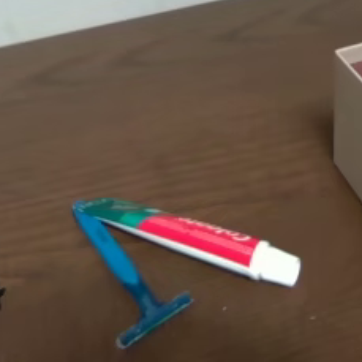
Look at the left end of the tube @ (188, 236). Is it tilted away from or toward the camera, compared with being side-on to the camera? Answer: Away
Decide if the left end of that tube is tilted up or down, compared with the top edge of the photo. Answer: Up
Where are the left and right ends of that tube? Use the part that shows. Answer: (78, 199) and (298, 273)
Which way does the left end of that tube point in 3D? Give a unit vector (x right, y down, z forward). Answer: [-0.84, -0.24, 0.49]
